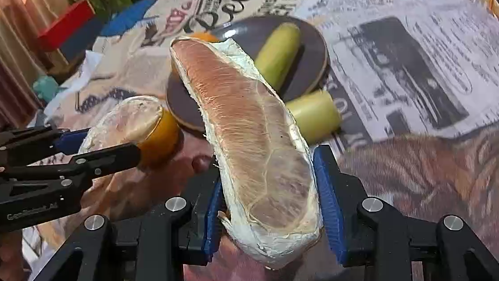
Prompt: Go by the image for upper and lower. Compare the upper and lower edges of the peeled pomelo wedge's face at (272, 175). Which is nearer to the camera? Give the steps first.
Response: Normal (right, down, forward): [0.19, -0.44, -0.88]
Result: The lower edge.

